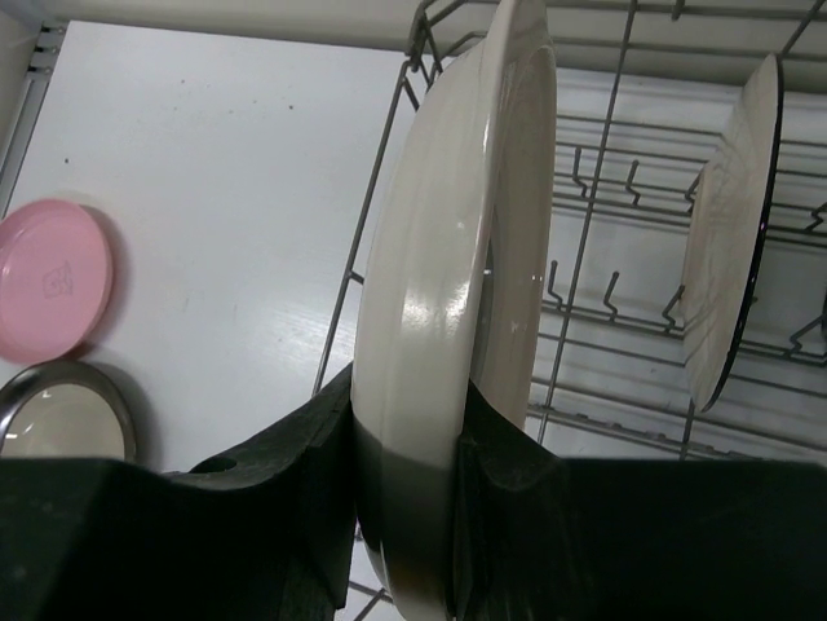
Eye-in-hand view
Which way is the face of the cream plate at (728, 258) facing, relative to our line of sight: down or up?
Up.

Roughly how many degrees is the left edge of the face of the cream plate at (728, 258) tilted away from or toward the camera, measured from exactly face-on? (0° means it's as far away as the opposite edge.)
Away by 73 degrees.

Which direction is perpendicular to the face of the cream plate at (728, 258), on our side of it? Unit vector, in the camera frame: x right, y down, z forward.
x=-0.96, y=-0.12, z=0.25

